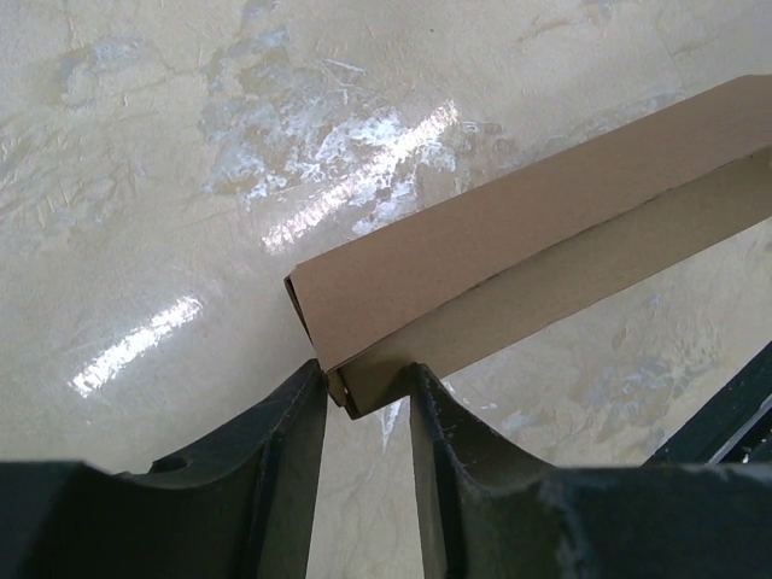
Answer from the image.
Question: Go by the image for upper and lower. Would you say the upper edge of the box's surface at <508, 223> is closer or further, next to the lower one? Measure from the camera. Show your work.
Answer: Normal (right, down, forward): (-0.25, -0.69, -0.68)
Result: Further

